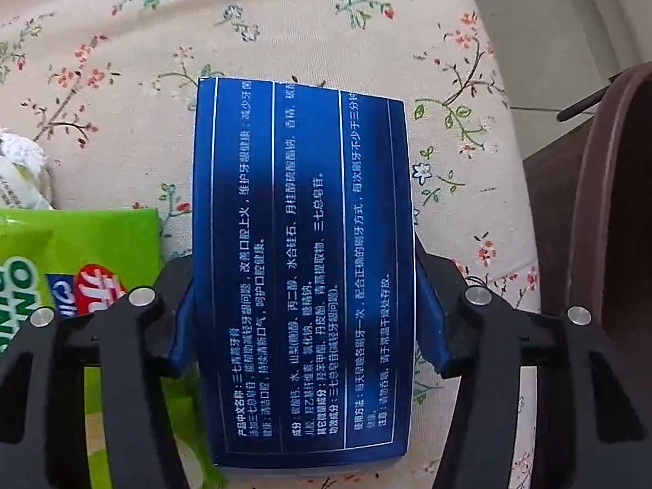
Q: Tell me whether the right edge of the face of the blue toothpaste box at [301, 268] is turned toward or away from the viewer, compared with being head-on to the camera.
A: away
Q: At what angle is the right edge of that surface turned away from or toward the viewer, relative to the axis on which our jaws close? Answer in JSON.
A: {"direction": "away", "degrees": 9}
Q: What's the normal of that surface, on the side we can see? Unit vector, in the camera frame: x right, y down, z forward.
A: [0.22, 0.04, -0.98]
